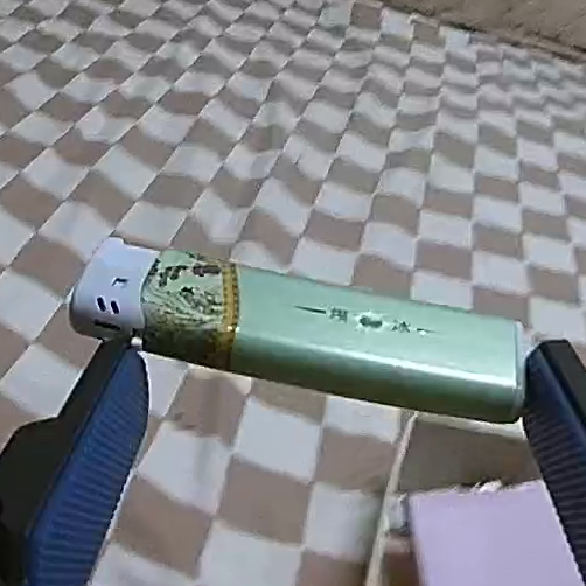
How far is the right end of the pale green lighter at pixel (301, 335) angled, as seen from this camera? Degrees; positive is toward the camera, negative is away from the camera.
2

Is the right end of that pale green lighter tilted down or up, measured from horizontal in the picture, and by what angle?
12 degrees down

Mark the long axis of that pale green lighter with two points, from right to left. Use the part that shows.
(530, 378) and (73, 280)

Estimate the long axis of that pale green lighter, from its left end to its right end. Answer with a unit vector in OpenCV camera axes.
(0.98, 0.21, -0.06)

